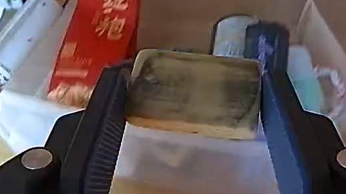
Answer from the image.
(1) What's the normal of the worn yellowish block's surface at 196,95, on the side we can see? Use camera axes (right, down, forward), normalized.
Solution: [-0.07, -0.38, -0.92]
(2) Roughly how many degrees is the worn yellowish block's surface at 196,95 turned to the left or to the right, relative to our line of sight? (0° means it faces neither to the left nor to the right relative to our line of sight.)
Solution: 1 degree left
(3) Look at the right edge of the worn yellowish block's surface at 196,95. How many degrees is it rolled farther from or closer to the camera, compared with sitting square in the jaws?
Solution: 2 degrees closer
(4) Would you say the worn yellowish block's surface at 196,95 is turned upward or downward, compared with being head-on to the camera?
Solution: up
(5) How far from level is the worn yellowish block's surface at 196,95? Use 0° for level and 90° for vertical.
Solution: 17 degrees
